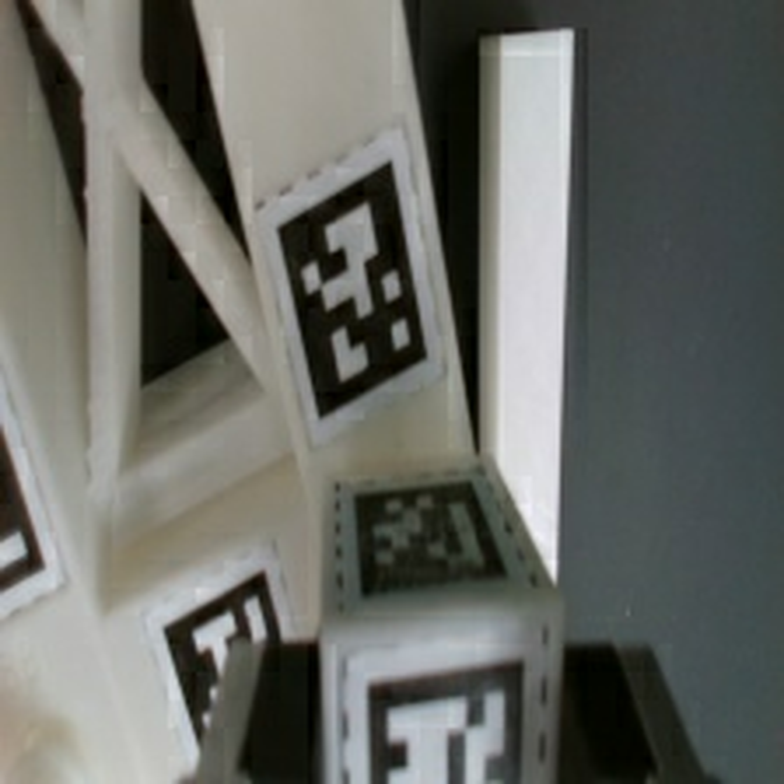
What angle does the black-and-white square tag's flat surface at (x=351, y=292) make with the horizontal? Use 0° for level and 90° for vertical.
1°

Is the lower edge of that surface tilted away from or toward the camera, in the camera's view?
away

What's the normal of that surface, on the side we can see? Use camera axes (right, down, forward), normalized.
[0.04, 0.31, -0.95]

